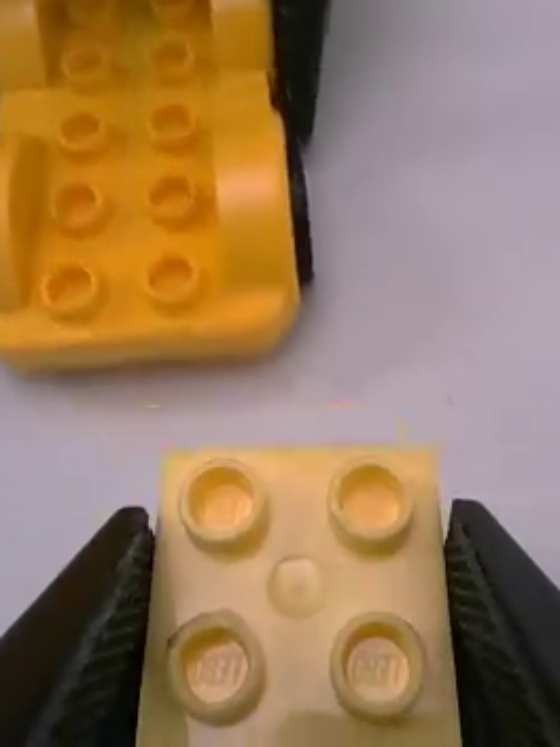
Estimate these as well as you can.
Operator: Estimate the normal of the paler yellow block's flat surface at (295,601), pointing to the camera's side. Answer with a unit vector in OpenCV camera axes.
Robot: [-0.05, -0.43, -0.90]
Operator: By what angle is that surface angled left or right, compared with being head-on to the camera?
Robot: left by 2°
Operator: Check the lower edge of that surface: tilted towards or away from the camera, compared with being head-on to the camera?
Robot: towards
